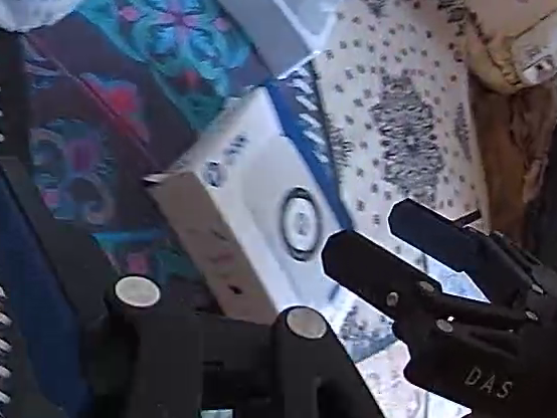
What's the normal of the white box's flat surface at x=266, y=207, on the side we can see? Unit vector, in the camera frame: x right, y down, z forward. [0.73, -0.20, -0.66]
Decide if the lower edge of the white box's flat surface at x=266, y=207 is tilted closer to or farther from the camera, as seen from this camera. closer to the camera
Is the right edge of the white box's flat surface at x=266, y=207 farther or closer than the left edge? farther
